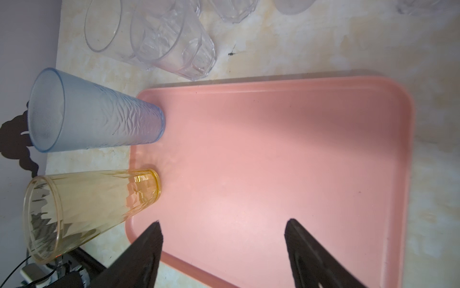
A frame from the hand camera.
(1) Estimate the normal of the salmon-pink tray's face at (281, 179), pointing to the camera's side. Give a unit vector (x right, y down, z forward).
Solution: (-0.37, 0.01, -0.93)
